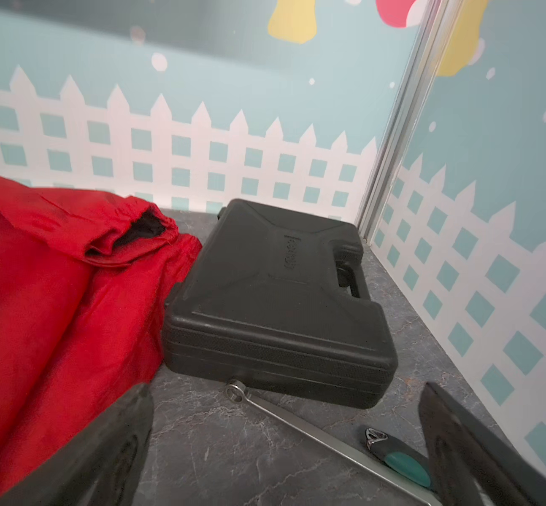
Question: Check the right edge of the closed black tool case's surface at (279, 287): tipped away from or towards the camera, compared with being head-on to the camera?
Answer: Away

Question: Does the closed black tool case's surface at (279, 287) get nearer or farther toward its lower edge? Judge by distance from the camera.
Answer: Nearer

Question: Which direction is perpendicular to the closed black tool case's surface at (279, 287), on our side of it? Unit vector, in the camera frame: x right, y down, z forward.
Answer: [0.18, -0.82, -0.54]

